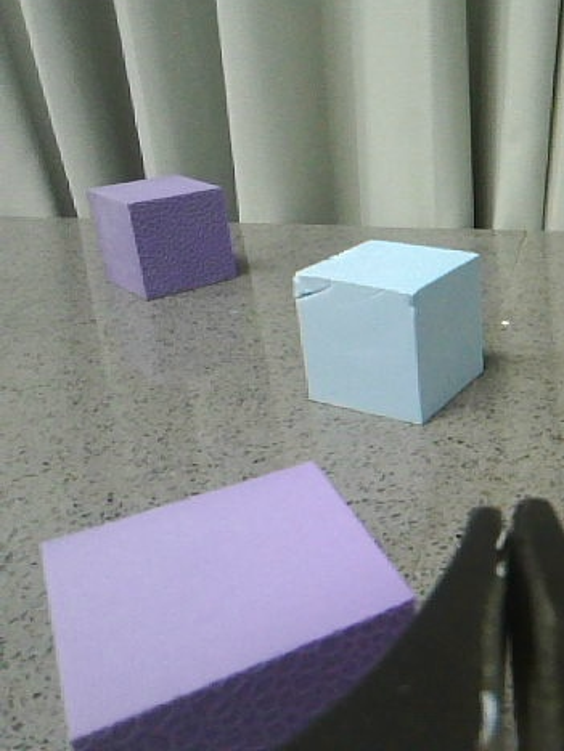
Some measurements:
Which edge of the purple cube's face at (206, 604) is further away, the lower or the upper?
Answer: upper
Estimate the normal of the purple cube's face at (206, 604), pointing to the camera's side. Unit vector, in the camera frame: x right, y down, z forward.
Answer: [-0.11, -0.90, -0.42]
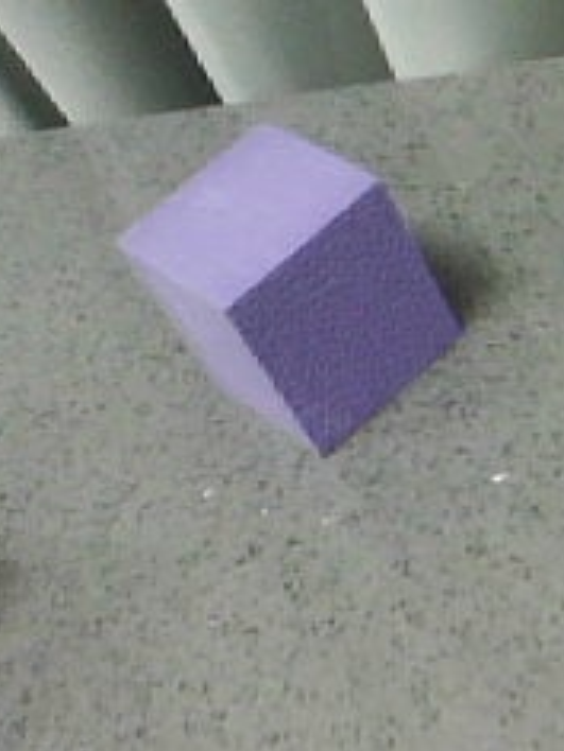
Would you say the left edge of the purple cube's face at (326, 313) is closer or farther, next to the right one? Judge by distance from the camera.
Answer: closer
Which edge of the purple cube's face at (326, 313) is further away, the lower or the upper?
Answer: lower
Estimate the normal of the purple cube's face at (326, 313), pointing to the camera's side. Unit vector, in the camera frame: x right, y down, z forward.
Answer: [0.53, 0.32, -0.78]
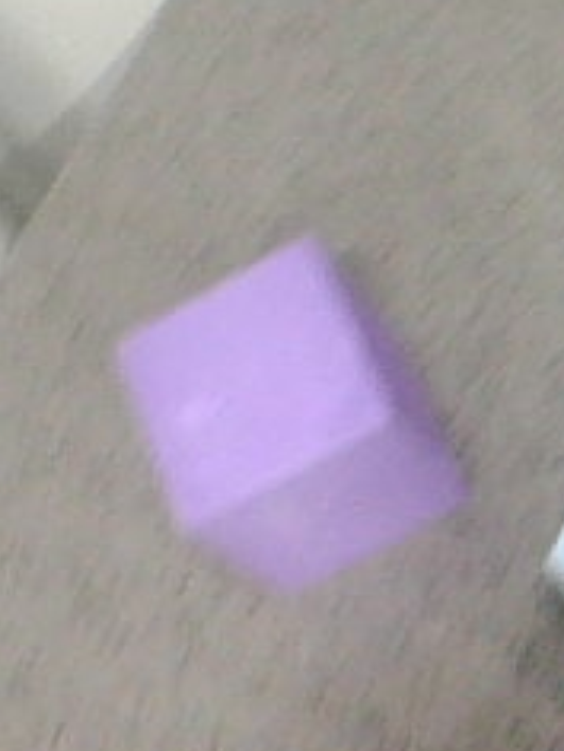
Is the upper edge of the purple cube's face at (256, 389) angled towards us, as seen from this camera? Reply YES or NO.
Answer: NO
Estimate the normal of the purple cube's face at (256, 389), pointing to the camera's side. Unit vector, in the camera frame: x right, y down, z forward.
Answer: [-0.40, -0.41, -0.82]
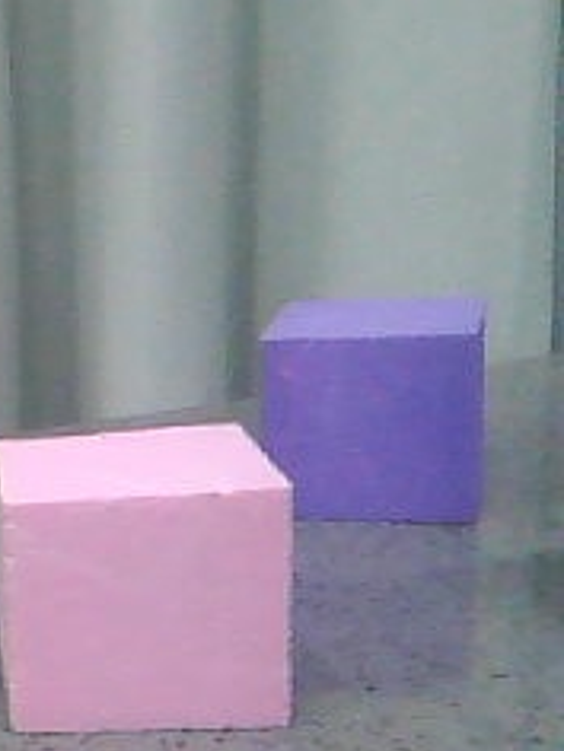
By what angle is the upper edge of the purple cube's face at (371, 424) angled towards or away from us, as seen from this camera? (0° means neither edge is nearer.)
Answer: 15 degrees towards
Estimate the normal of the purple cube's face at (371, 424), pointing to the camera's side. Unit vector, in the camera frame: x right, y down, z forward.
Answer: [-0.13, 0.23, -0.96]
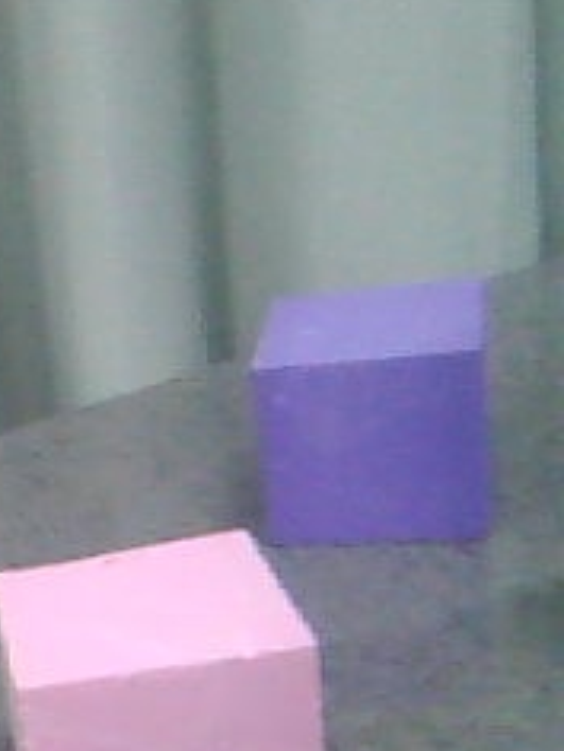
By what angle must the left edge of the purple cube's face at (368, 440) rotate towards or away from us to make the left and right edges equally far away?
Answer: turn it 3 degrees towards us
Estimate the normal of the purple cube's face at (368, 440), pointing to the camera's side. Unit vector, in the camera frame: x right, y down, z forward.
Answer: [-0.08, 0.39, -0.92]
